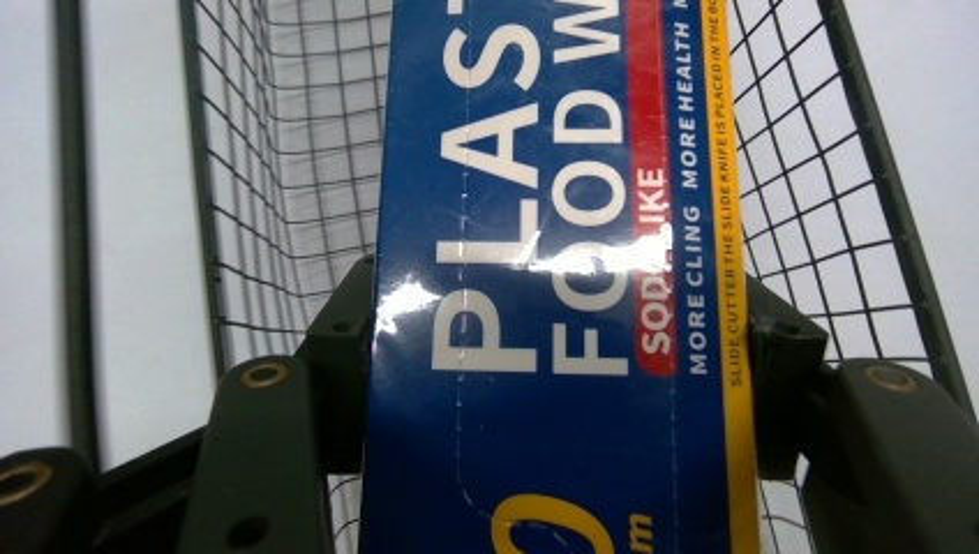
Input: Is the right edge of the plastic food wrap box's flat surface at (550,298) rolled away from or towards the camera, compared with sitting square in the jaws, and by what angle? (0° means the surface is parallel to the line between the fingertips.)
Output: 5 deg towards the camera
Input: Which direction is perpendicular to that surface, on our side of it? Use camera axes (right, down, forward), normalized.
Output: (-0.08, -0.17, -0.98)
